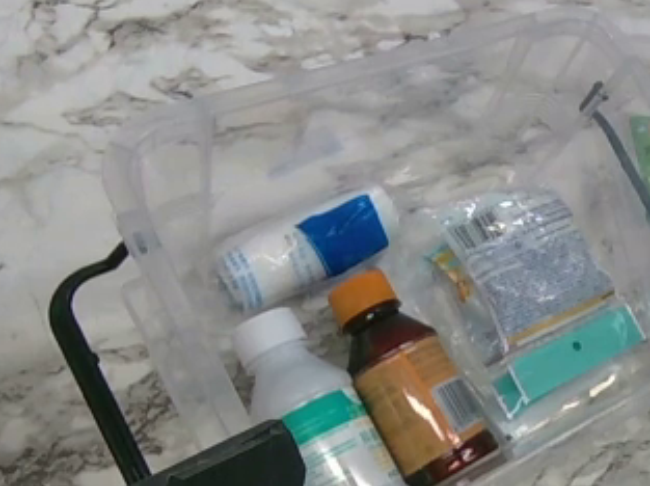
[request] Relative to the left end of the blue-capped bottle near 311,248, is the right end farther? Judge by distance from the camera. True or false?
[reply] True.
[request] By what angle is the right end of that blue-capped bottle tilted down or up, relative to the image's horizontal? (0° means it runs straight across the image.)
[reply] Up by 24 deg.
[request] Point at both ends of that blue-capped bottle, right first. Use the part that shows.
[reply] 396,211 and 221,288
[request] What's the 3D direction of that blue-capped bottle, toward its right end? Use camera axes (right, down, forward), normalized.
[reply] [0.88, -0.41, 0.24]
